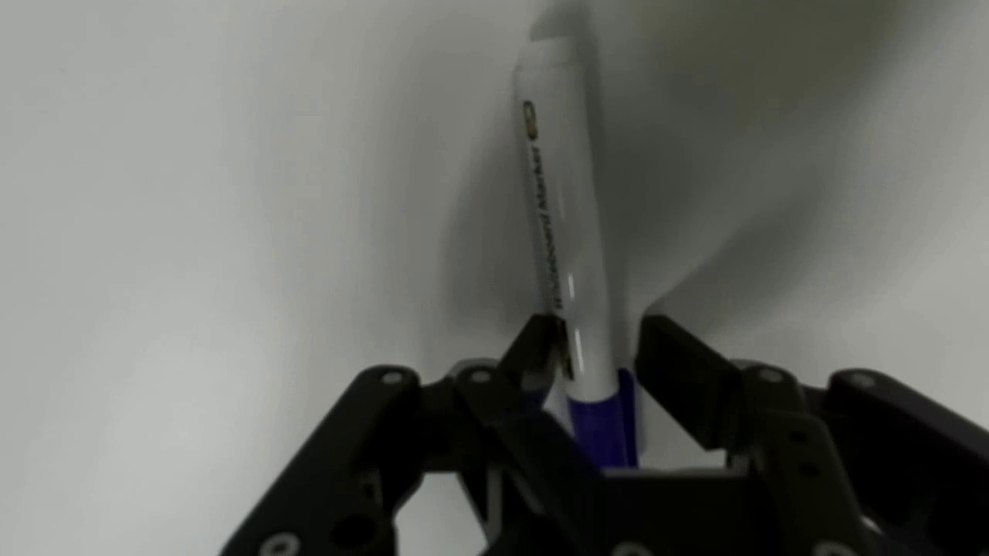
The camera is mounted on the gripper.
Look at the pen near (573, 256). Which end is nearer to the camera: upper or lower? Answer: The upper end.
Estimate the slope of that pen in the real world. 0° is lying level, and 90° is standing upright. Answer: 5 degrees.
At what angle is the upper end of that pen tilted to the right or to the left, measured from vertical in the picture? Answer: 9 degrees to the left.
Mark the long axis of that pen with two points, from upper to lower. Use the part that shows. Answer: (540, 40) and (605, 468)
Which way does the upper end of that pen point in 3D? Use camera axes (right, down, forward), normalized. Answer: (-0.19, -0.94, -0.30)
